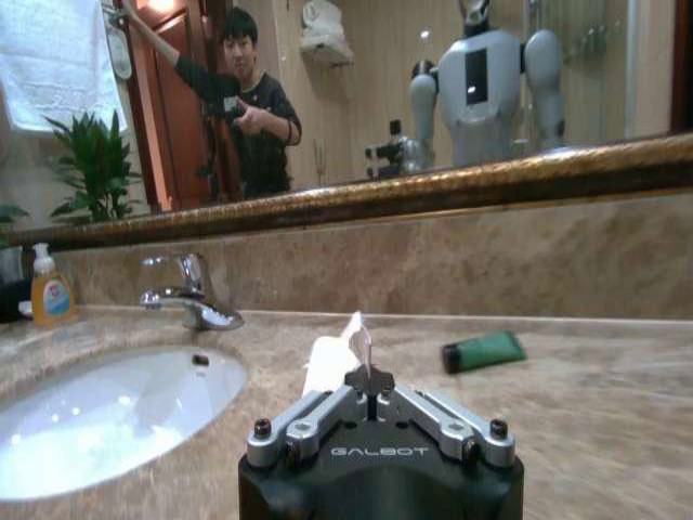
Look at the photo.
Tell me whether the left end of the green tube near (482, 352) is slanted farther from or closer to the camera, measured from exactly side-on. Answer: closer
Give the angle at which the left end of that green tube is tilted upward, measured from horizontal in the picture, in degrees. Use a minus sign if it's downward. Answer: -14
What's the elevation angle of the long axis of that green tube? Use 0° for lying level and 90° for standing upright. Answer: 32 degrees
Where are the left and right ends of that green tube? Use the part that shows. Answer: (443, 362) and (523, 342)
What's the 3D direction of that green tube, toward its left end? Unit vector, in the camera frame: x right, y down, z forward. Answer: [-0.98, 0.15, -0.09]
